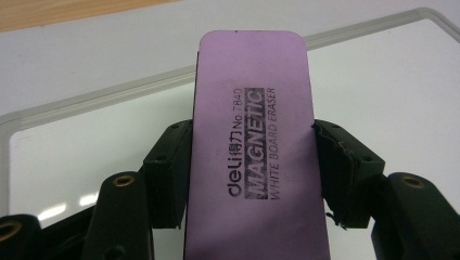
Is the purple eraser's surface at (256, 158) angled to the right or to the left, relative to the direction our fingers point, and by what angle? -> 1° to the right
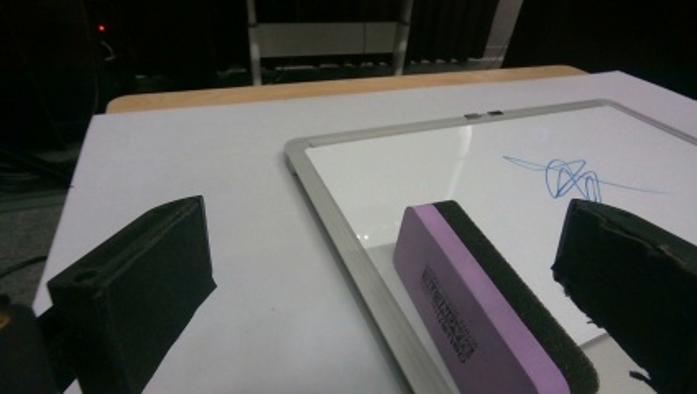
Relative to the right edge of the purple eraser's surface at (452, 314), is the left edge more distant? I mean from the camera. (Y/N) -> Y
